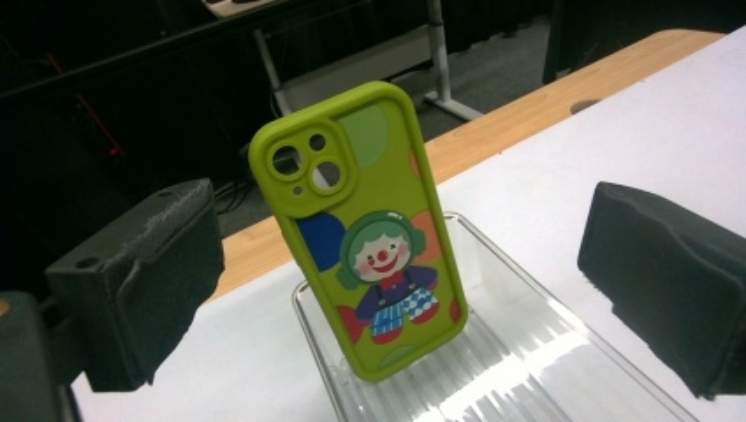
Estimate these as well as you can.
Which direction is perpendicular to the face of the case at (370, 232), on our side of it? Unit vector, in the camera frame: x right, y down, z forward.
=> x=0.34, y=0.32, z=-0.88
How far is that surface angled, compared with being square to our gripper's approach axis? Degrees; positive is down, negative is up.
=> 2
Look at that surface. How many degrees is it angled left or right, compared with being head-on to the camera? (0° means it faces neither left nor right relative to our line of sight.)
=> Right by 21 degrees
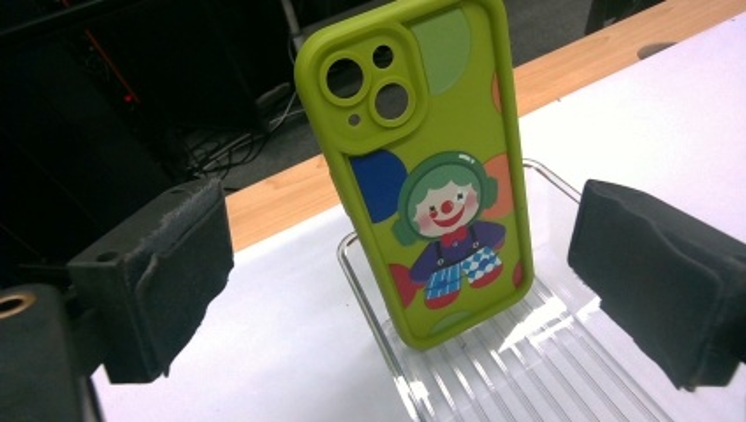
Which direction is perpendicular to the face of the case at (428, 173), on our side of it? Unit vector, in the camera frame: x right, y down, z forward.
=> x=0.30, y=0.42, z=-0.85
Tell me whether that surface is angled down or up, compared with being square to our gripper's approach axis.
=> Down
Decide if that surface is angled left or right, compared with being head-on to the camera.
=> Right
